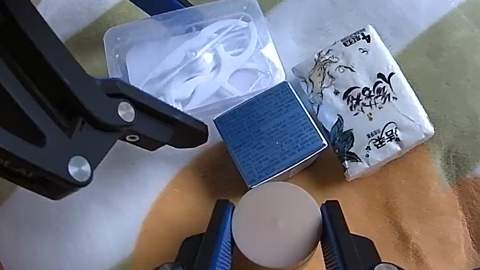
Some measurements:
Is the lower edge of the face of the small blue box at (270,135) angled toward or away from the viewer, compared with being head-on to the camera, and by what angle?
Toward by 17 degrees
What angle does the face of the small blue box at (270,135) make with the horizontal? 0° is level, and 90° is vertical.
3 degrees
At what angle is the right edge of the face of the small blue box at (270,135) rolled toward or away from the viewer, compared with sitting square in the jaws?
Toward by 2 degrees
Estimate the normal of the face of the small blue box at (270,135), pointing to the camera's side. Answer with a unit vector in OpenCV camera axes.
[-0.13, -0.28, -0.95]
